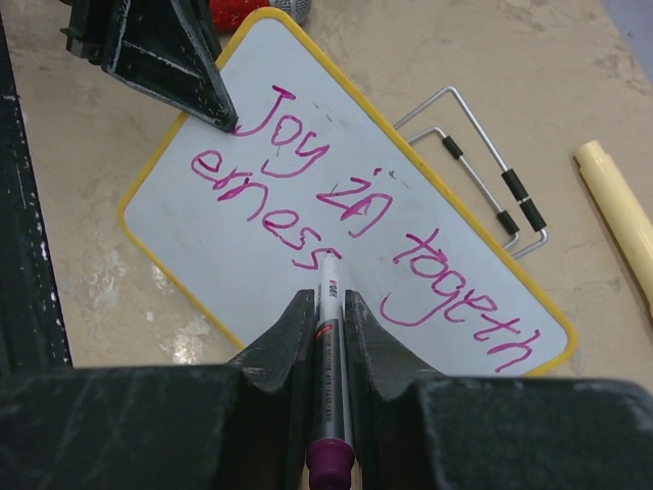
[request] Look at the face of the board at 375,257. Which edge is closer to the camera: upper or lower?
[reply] upper
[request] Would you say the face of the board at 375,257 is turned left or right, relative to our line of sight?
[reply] left
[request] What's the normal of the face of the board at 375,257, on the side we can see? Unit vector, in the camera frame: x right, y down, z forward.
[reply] (-0.25, 0.29, -0.92)
